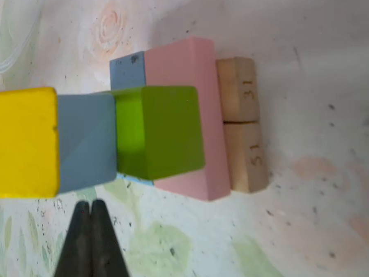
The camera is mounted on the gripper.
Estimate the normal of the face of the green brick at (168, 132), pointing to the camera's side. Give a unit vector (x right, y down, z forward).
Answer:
[0.77, 0.03, -0.64]
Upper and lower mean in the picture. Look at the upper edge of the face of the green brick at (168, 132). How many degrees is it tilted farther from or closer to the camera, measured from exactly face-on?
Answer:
2° closer
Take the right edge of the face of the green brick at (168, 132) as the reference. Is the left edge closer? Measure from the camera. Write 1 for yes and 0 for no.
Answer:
1
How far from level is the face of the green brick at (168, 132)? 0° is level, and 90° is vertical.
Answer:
90°
